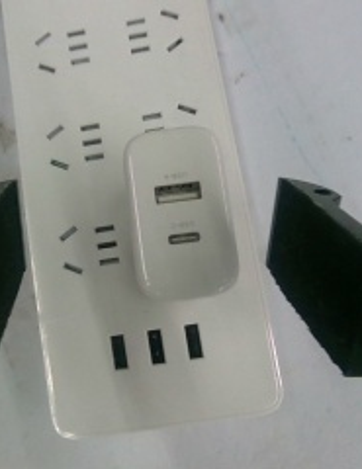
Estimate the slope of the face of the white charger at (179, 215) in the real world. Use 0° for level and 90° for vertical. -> 1°
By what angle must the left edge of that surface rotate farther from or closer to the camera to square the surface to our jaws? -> turn it closer to the camera by 5°
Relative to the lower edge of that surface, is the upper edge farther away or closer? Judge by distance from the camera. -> farther away
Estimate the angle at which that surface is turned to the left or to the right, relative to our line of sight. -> right by 4°
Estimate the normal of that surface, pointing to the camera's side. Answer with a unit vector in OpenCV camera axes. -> x=0.08, y=-0.13, z=-0.99
